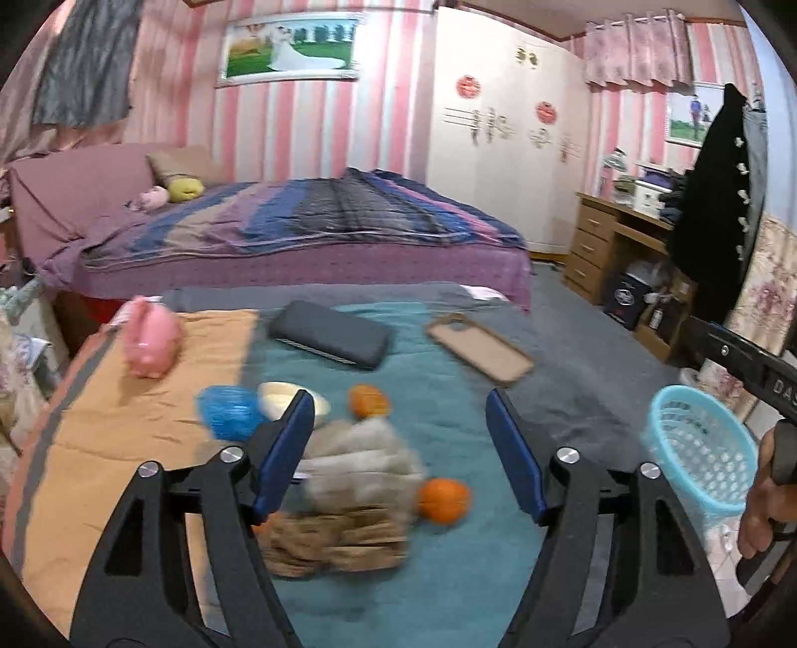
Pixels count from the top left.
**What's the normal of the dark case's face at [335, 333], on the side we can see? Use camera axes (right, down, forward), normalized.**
[0.14, -0.77, -0.62]

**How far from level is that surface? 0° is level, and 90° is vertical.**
8°.

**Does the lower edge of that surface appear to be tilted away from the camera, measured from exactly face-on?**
Nope.

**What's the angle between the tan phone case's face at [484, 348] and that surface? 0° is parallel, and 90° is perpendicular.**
10°.

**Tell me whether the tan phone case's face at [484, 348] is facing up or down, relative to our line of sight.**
Up.

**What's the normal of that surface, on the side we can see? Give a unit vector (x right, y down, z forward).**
[0.03, -0.86, -0.52]

